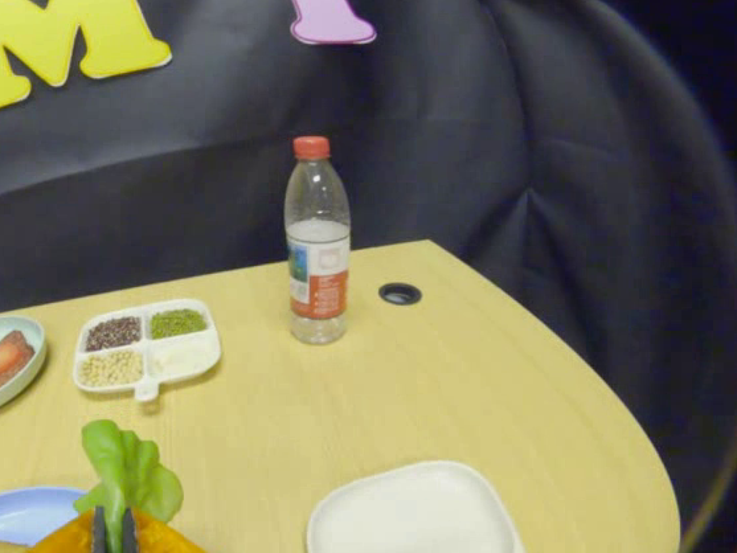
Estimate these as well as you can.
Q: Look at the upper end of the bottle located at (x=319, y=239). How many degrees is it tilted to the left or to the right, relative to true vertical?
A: 3 degrees right
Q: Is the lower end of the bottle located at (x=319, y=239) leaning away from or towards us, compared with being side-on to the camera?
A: away
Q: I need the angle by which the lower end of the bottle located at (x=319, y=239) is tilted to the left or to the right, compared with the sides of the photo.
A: 2 degrees right
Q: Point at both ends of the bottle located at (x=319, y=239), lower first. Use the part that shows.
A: (x=317, y=342) and (x=310, y=136)
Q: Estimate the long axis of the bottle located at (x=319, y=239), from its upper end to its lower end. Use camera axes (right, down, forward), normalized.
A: x=-0.06, y=0.93, z=0.35
